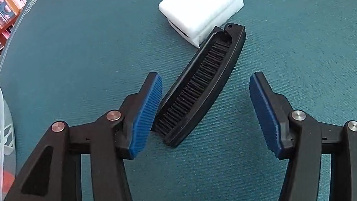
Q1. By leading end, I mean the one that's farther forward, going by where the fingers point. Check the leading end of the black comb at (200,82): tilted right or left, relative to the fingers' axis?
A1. Right

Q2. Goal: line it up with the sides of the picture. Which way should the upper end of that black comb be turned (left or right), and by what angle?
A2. Turn it 32° left

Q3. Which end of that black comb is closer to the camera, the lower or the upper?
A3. The lower end

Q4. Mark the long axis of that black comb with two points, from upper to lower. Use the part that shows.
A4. (236,22) and (161,141)

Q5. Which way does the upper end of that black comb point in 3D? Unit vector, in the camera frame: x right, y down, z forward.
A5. (0.54, -0.84, 0.08)

